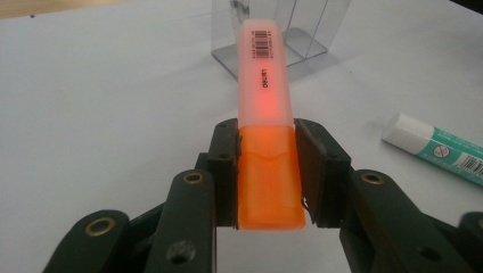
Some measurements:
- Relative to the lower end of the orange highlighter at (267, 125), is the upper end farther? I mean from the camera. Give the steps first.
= Ends: upper (262, 18); lower (271, 229)
Axis, lower to upper (right, down, forward): x=0.02, y=-0.83, z=0.56
Result: Yes
